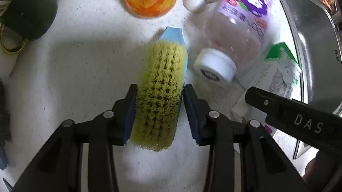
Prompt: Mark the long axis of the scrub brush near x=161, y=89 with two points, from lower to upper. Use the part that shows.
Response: x=149, y=149 and x=172, y=27

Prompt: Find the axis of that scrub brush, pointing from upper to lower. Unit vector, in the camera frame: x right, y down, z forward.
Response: (-0.17, 0.99, 0.00)

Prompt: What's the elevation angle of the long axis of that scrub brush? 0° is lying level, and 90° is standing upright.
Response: 1 degree

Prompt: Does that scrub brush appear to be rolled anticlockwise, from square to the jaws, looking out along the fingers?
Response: Nope

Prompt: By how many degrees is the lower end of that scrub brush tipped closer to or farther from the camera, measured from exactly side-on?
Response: Closer by 2 degrees

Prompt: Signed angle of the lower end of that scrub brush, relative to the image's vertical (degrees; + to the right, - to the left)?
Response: -11

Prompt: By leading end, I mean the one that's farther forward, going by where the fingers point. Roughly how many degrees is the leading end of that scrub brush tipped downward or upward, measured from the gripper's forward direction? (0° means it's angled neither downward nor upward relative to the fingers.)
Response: Up by 57 degrees

